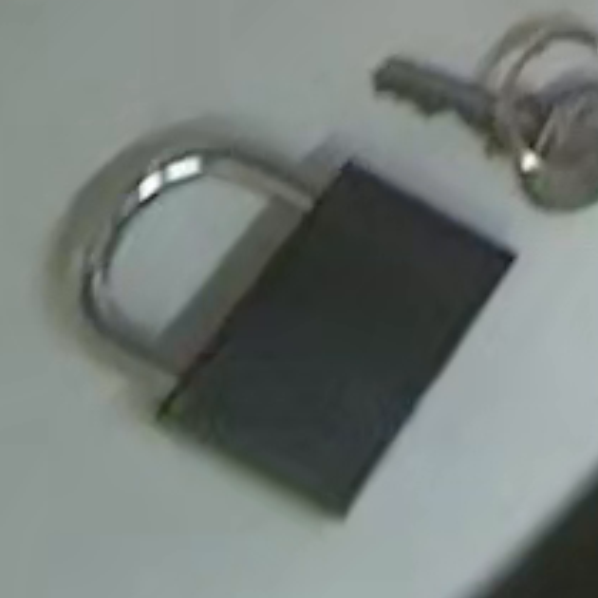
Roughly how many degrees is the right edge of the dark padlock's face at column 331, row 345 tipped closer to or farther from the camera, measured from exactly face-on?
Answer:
3 deg farther
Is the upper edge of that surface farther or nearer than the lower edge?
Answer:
Farther
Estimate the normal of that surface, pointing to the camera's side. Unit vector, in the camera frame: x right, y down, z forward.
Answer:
(0.05, -0.20, -0.98)
